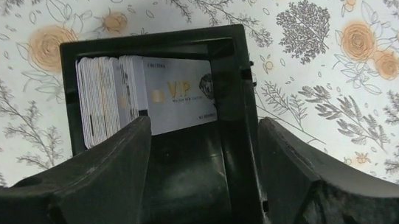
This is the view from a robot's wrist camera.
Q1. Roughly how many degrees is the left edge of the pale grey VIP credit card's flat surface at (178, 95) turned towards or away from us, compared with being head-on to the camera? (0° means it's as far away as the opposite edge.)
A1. Towards us by 51 degrees.

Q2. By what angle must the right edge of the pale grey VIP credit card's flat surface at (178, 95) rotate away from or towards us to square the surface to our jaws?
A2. Turn it towards us by 56 degrees.

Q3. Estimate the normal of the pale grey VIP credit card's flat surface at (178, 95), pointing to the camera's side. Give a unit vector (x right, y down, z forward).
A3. (0.81, -0.09, -0.58)

